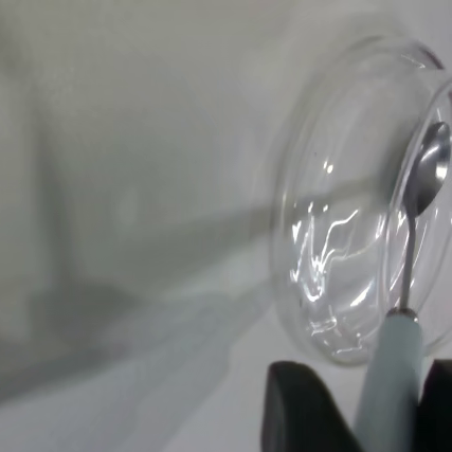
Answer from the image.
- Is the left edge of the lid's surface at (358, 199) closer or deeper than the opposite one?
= Closer.
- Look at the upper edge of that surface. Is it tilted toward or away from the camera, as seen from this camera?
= Toward.
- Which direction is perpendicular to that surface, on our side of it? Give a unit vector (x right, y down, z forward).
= (0.77, 0.17, -0.62)
